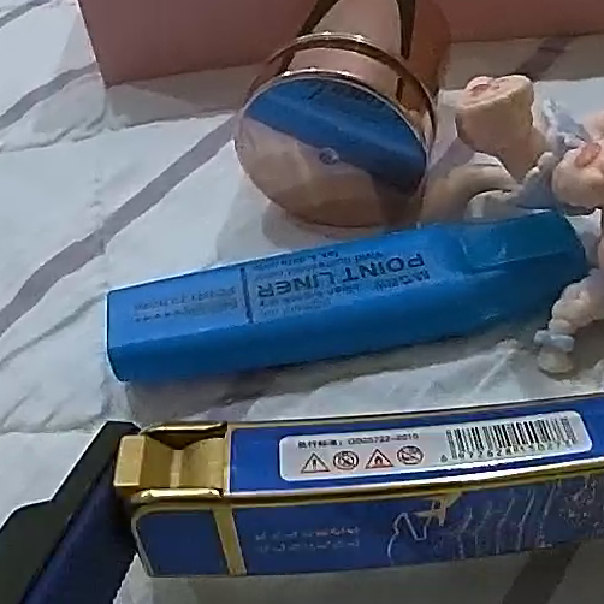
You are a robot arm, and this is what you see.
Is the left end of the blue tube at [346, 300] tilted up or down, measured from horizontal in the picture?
down
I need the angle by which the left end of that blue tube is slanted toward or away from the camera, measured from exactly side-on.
4° toward
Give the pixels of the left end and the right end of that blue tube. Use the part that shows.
[106, 344] and [585, 251]
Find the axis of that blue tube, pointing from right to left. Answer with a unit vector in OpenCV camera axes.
x=-0.98, y=0.19, z=0.00
